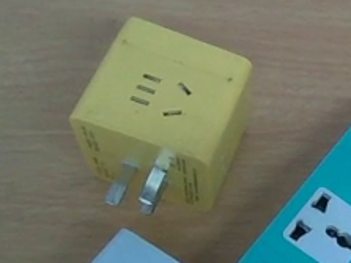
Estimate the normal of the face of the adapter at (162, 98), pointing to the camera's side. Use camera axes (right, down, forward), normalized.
[-0.04, -0.49, -0.87]

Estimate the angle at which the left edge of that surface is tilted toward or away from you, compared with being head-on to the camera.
away by 3°

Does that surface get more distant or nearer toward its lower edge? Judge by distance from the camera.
nearer

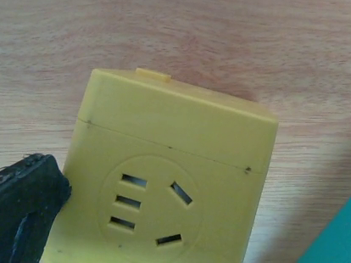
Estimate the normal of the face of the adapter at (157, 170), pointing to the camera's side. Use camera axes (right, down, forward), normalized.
[-0.09, 0.17, -0.98]

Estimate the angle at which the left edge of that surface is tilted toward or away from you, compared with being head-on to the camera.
away by 8°

